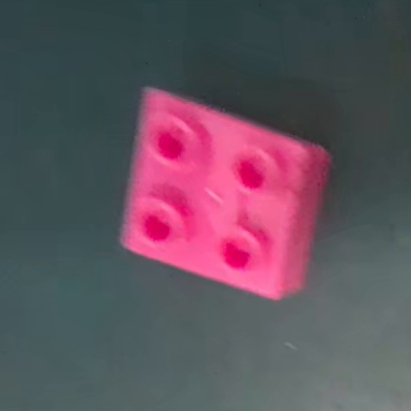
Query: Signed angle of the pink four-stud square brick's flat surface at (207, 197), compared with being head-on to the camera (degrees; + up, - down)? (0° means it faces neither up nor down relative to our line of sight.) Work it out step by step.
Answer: Normal (right, down, forward): (-0.36, 0.03, -0.93)
Result: -1
